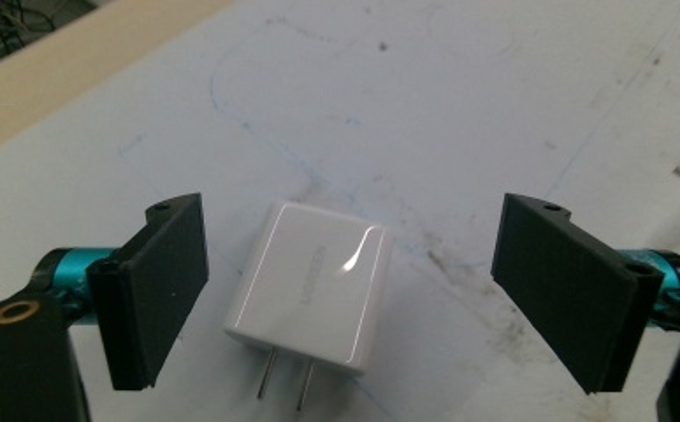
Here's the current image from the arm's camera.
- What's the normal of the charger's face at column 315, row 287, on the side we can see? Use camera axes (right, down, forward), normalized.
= (0.04, -0.47, -0.88)
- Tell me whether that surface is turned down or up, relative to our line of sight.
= Up.
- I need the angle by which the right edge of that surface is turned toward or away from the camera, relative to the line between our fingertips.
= 1 degree toward the camera.
